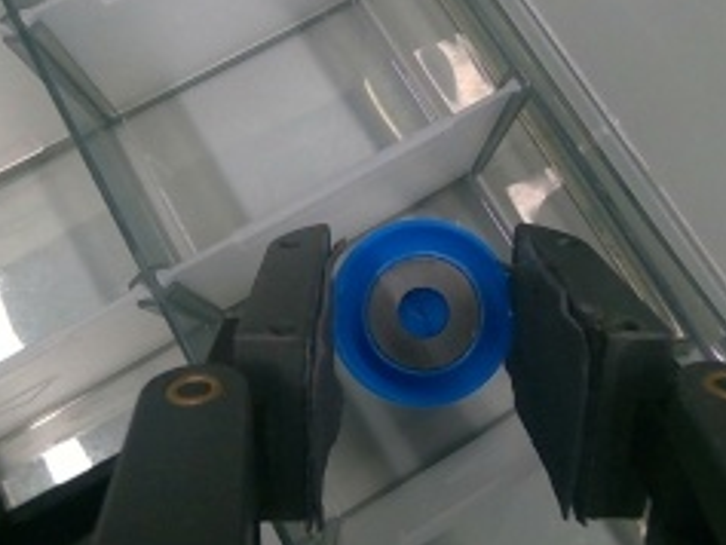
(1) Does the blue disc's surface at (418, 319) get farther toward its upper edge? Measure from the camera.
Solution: no
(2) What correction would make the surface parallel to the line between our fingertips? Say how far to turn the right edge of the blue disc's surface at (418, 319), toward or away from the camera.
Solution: 0 degrees
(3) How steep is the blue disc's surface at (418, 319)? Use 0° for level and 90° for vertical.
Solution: 19 degrees
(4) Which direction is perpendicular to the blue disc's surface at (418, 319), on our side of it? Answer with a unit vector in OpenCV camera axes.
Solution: (0.01, 0.17, -0.99)
